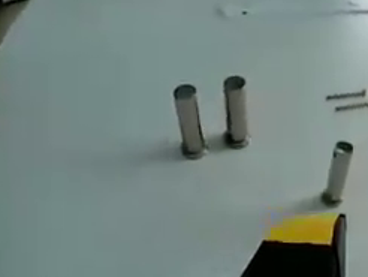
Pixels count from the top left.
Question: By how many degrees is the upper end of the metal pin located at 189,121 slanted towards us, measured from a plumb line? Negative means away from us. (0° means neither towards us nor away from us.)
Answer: -2

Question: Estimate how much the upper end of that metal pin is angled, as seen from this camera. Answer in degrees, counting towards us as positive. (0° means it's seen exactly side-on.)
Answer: 41

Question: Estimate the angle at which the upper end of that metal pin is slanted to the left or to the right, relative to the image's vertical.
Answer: 10 degrees left

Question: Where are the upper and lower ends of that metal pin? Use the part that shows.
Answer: 183,85 and 196,158

